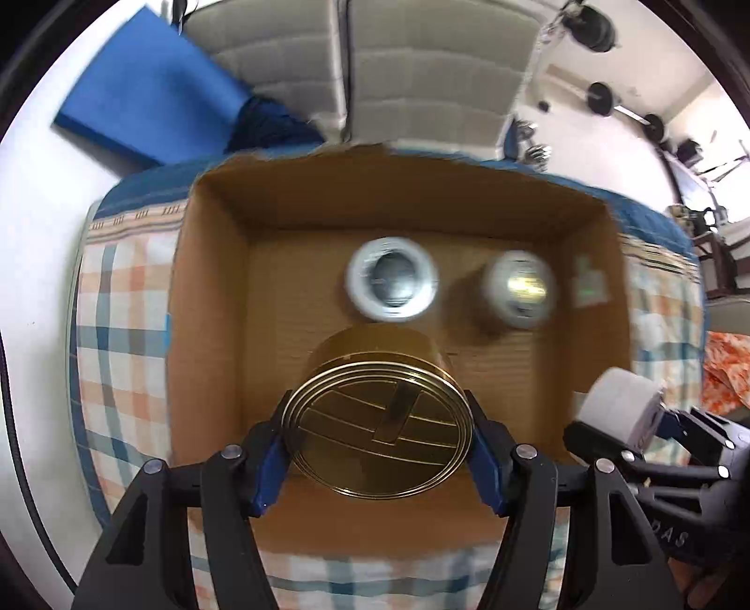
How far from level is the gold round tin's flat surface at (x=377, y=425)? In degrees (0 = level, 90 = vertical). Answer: 17°.
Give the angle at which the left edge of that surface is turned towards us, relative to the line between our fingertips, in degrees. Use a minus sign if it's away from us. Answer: -3
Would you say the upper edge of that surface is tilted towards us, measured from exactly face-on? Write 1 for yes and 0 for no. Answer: 1
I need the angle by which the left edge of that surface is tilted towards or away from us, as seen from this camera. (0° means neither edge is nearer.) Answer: Away by 2°.
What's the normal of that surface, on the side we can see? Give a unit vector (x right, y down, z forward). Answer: x=-0.03, y=0.15, z=-0.99
